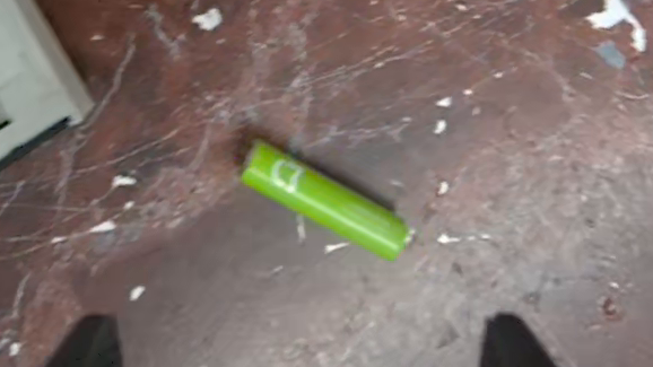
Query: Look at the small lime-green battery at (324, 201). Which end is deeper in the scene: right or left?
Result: Right
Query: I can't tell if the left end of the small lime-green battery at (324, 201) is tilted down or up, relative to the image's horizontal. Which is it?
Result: Up
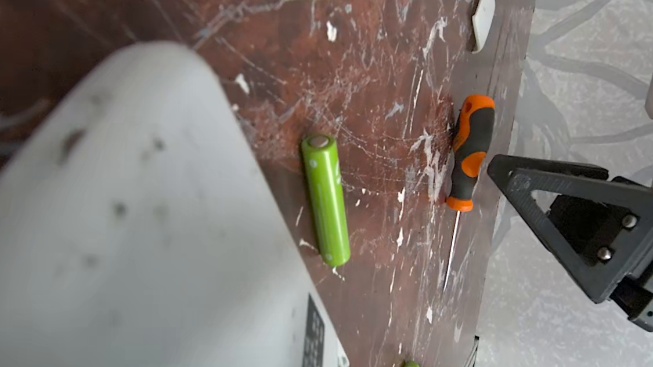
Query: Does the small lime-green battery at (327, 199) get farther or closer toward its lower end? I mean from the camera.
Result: Farther
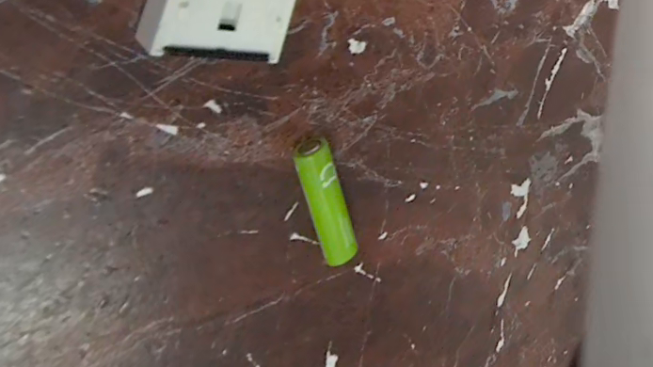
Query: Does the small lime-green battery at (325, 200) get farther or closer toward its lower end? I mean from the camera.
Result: Farther
